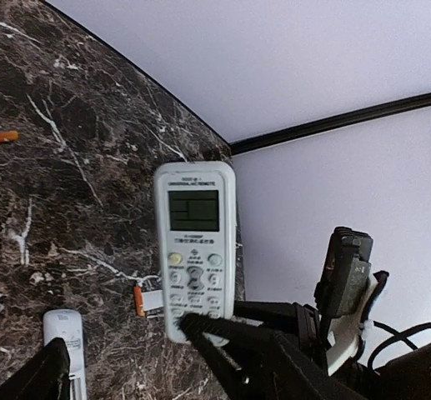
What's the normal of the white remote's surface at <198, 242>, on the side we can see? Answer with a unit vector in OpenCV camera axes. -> [-0.05, 0.24, -0.97]
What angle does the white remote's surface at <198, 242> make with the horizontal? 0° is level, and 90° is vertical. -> 73°
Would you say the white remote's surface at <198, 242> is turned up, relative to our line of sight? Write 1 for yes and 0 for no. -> 0
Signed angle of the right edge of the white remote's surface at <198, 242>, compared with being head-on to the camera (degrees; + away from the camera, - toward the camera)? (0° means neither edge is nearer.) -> -7
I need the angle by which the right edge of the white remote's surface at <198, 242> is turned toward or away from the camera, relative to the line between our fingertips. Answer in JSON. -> {"direction": "toward", "degrees": 13}
